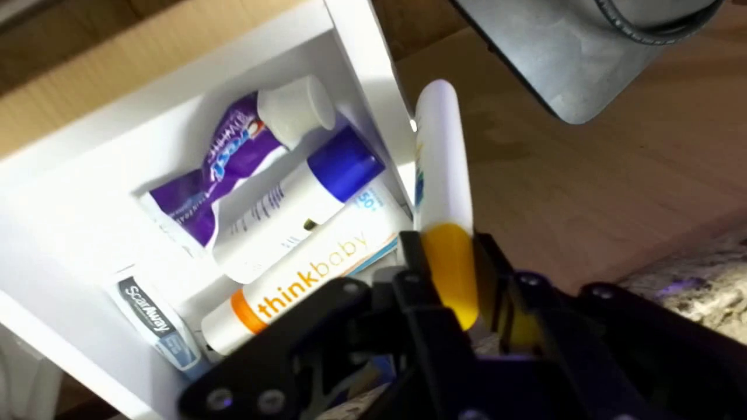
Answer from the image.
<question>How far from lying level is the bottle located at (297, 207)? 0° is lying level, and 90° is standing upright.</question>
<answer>2 degrees</answer>
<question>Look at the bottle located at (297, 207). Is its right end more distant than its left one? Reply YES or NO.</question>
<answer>NO</answer>
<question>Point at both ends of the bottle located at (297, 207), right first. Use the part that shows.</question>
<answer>(365, 144) and (225, 274)</answer>
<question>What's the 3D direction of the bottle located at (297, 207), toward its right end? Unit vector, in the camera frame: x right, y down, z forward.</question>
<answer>[0.74, -0.66, -0.15]</answer>
